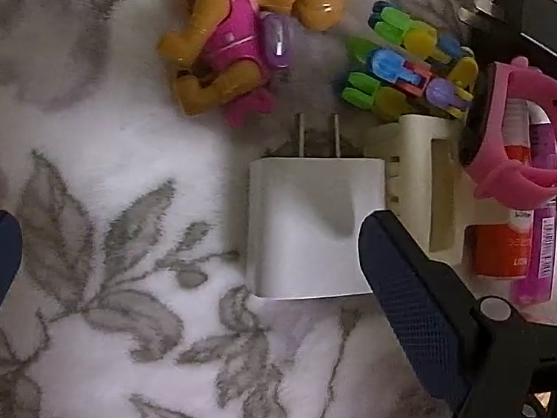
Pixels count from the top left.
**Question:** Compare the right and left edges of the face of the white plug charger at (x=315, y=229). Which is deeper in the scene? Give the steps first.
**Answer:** Normal (right, down, forward): x=0.23, y=0.03, z=-0.97
Result: right

